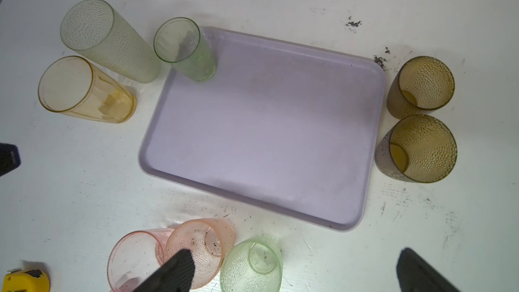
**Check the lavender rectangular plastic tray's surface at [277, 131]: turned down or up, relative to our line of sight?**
up

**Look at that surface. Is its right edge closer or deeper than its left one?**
closer

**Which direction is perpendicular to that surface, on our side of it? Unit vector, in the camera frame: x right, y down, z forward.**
[-0.23, -0.18, -0.95]

